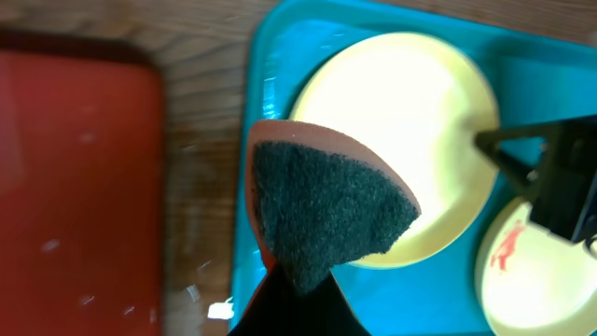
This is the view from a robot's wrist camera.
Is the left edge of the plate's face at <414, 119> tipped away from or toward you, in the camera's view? Toward.
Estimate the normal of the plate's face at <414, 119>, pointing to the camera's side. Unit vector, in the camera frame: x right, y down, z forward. x=0.17, y=0.17, z=-0.97
